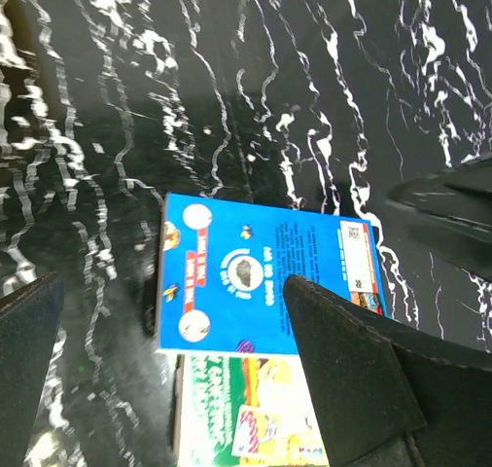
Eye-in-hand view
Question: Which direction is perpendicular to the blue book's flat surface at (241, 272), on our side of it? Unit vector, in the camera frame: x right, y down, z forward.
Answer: (0.35, -0.35, -0.87)

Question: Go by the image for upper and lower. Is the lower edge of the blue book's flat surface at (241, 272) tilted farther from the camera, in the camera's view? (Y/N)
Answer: N

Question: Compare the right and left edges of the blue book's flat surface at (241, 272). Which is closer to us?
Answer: The left edge.

